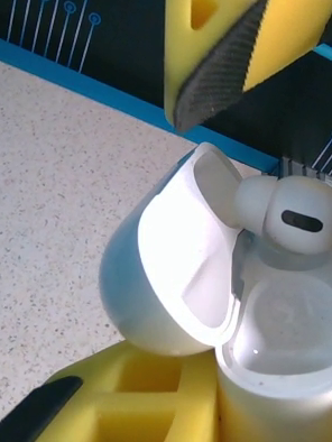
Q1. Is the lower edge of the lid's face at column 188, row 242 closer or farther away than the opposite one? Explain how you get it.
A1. Normal (right, down, forward): [0.64, -0.36, -0.67]
Result: closer

